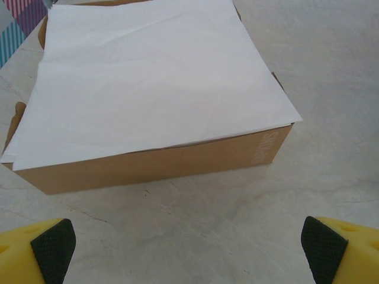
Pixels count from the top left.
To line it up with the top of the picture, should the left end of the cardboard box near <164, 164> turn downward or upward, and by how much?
turn it upward by 9 degrees
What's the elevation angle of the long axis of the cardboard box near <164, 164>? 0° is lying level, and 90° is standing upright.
1 degree
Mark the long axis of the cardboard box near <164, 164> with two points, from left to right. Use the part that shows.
<17, 187> and <295, 143>
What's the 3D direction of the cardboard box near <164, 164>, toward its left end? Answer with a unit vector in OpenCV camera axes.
(-0.99, 0.15, -0.08)
